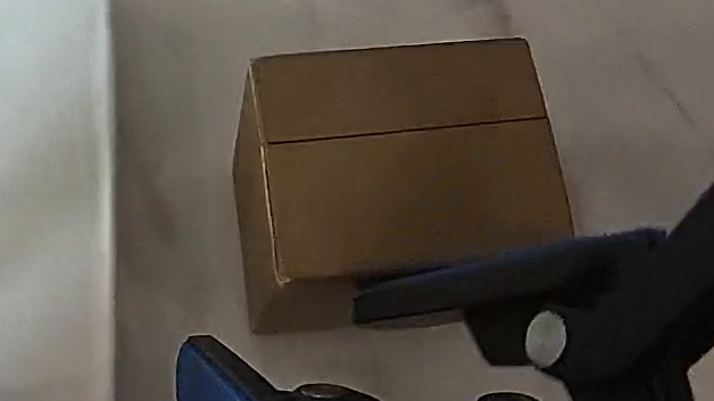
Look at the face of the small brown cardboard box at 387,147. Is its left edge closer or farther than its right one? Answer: closer
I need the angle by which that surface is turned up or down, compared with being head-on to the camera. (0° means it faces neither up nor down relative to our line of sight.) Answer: 21° up
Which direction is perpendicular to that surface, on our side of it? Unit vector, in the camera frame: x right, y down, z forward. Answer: x=0.16, y=-0.29, z=-0.94
